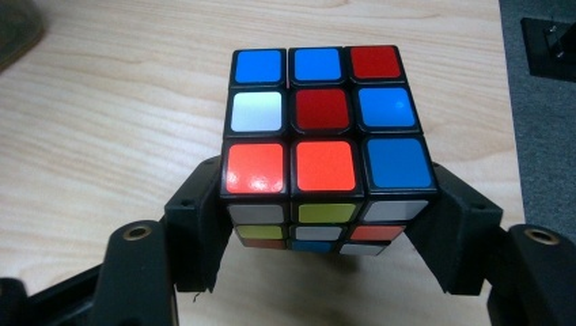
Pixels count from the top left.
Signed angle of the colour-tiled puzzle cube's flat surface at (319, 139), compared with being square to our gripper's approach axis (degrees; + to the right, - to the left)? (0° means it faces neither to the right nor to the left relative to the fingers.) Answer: -3
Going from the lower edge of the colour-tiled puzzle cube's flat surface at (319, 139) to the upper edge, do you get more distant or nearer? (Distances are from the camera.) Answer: More distant.
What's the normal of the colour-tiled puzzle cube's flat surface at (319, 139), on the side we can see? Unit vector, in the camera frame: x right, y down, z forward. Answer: [-0.03, -0.42, -0.91]
